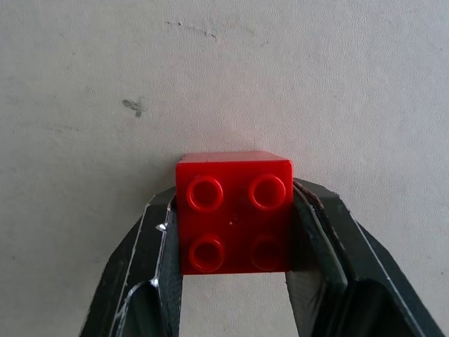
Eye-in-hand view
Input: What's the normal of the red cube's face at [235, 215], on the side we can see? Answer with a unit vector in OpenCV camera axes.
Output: (0.04, 0.06, -1.00)
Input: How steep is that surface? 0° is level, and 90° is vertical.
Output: 5 degrees
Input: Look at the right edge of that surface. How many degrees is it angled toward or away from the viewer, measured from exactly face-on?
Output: 4 degrees away
